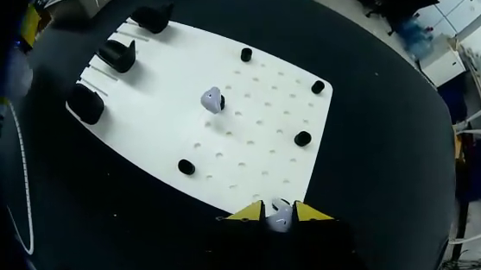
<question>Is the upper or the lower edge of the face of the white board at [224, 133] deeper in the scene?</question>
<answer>Upper.</answer>
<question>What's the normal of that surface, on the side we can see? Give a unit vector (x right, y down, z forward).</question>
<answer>(0.06, -0.27, -0.96)</answer>
